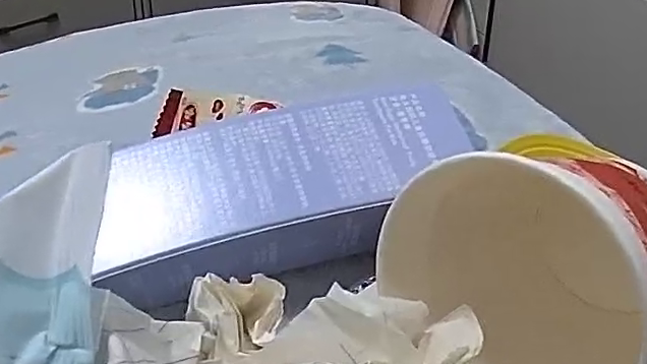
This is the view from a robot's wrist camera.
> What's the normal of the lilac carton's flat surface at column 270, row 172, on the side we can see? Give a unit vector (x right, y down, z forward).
(0.06, -0.57, -0.82)
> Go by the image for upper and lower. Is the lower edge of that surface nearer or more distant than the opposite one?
Nearer.
